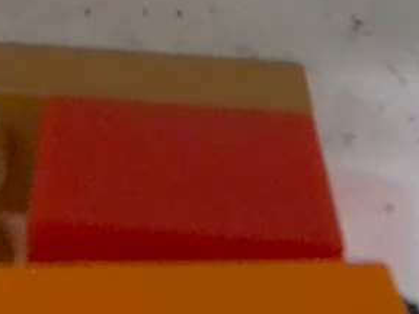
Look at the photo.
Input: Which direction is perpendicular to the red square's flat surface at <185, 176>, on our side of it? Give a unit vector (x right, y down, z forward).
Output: (0.09, -0.77, -0.63)
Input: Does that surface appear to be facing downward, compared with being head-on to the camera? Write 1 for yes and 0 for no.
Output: 0
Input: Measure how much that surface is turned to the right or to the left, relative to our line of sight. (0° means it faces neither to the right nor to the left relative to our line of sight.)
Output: Right by 7 degrees.
